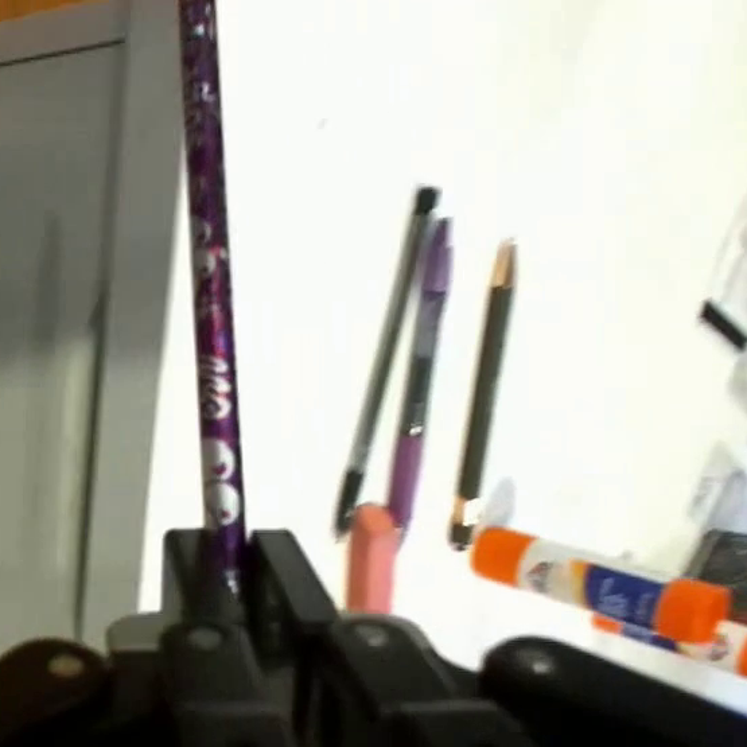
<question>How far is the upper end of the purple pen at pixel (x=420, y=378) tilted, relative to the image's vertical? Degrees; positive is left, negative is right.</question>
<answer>-9</answer>
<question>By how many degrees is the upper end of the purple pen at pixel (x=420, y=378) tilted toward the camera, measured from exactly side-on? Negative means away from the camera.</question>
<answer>6</answer>
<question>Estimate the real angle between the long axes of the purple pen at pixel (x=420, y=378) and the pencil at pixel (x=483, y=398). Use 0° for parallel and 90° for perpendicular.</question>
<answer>2°</answer>
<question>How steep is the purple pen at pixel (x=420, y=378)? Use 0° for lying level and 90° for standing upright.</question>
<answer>1°</answer>
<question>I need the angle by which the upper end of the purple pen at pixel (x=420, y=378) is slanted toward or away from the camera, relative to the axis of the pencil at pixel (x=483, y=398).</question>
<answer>Away from the camera by 2°</answer>
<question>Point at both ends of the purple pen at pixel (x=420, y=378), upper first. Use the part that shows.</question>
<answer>(x=444, y=218) and (x=397, y=530)</answer>
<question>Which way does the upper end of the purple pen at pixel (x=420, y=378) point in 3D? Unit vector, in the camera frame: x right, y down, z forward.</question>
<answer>[0.11, -0.99, -0.11]</answer>
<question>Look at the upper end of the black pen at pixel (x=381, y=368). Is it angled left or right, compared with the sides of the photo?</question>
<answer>Right</answer>
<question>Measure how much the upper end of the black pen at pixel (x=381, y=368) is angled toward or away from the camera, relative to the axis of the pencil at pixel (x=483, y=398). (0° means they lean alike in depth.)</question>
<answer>Away from the camera by 10°</answer>
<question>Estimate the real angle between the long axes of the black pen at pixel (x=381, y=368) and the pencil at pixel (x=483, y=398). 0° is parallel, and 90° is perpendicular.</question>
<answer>12°</answer>
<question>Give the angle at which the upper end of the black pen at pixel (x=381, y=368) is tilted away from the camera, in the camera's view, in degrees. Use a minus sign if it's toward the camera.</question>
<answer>3</answer>
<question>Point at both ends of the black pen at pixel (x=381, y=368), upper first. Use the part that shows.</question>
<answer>(x=427, y=187) and (x=338, y=537)</answer>
